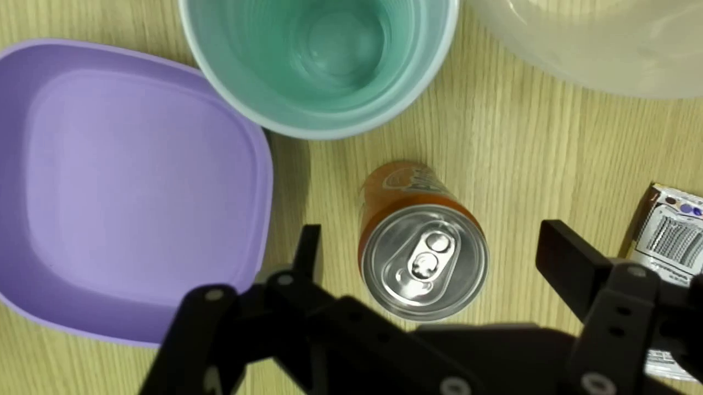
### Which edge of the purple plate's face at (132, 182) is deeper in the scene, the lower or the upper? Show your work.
Normal (right, down, forward): (-0.02, 0.24, -0.97)
Result: the lower edge

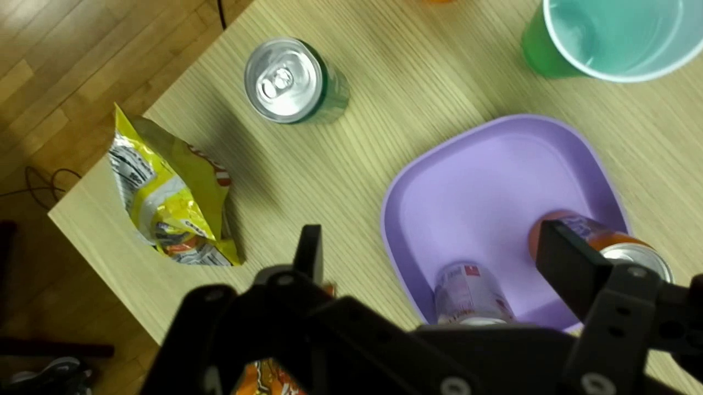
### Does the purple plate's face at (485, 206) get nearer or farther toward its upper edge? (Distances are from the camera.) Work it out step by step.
Normal (right, down, forward): (-0.15, 0.15, -0.98)
Result: nearer

